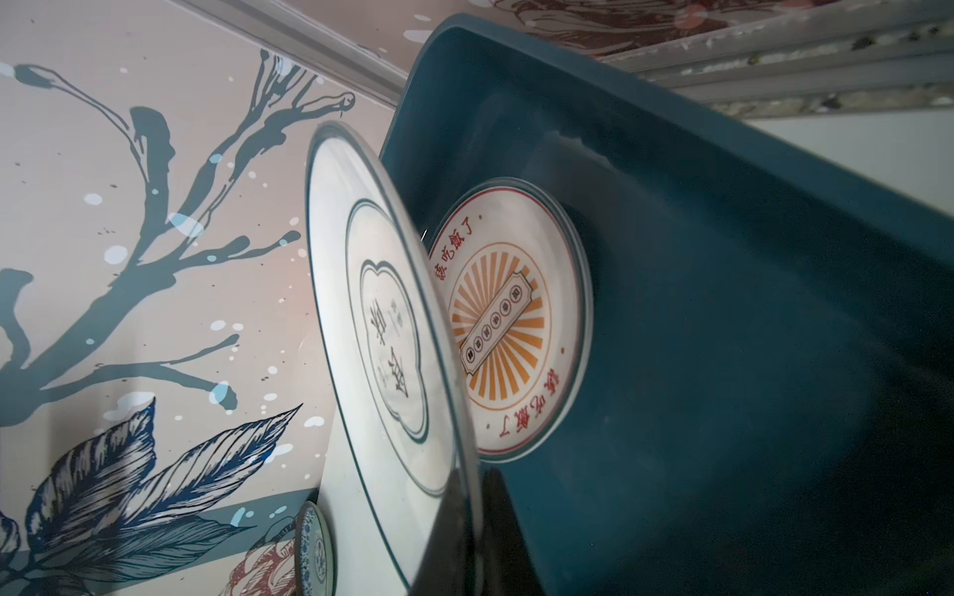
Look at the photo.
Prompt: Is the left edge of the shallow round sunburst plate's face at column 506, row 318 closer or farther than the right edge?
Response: Farther

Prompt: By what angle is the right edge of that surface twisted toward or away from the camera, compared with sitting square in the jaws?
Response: 52° toward the camera

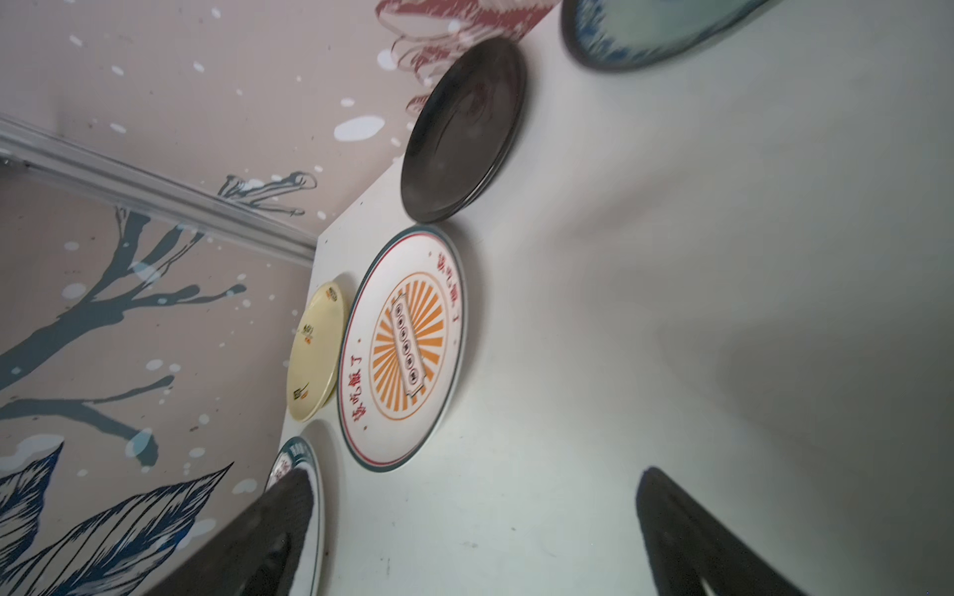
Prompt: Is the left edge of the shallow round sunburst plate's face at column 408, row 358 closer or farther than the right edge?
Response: Farther

